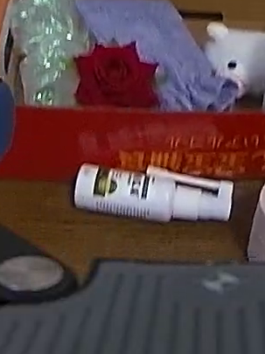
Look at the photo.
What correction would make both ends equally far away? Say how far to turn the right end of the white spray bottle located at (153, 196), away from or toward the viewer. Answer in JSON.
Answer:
{"turn": "toward", "degrees": 5}
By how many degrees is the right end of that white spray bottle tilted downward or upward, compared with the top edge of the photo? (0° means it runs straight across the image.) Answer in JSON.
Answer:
{"direction": "down", "degrees": 5}
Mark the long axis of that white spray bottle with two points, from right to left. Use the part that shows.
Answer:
(233, 201) and (73, 188)
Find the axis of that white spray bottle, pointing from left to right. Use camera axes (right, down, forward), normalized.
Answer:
[0.99, 0.08, 0.06]
